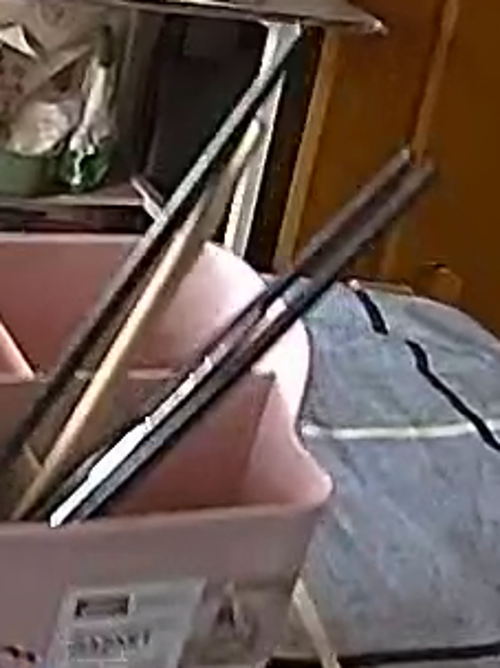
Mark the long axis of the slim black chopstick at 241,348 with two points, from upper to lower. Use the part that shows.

424,160 and 54,533

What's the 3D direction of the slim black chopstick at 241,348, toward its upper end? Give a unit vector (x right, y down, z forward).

[0.70, -0.70, -0.11]

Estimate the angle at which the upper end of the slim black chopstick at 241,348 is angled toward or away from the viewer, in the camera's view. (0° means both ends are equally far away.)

7 degrees toward the viewer.

